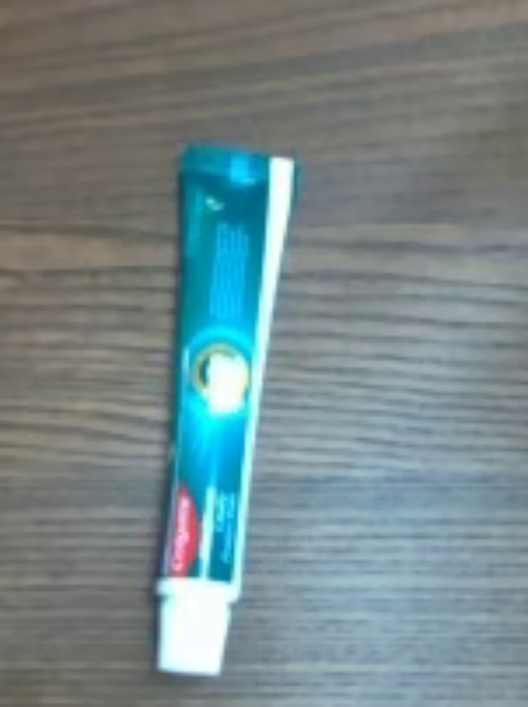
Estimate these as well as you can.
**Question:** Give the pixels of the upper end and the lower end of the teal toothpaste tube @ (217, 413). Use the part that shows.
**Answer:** (241, 150) and (193, 674)

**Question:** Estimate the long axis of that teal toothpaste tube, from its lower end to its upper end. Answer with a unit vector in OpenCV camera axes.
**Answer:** [0.08, -0.93, 0.36]

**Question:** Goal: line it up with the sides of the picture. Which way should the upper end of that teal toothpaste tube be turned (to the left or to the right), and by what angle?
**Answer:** turn it to the left by 5°

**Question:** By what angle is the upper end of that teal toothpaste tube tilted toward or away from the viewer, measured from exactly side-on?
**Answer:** away from the viewer by 19°

